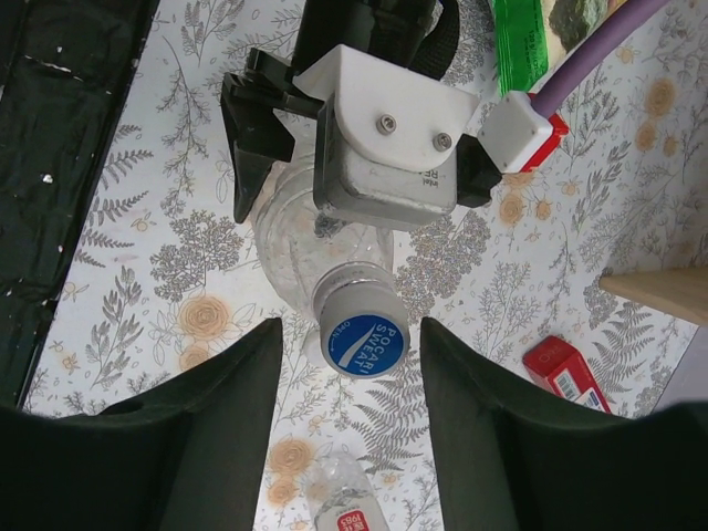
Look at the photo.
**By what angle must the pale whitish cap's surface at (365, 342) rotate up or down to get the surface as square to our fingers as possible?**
turn it down by 24 degrees

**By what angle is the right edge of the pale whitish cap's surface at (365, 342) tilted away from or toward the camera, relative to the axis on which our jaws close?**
away from the camera by 5 degrees

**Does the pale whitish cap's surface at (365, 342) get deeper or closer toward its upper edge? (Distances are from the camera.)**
closer

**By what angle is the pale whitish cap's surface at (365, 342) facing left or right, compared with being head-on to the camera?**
right by 8 degrees

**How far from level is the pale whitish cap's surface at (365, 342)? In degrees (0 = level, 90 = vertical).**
16 degrees

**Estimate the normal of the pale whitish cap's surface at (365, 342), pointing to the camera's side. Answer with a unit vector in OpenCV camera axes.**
(0.09, 0.43, -0.90)

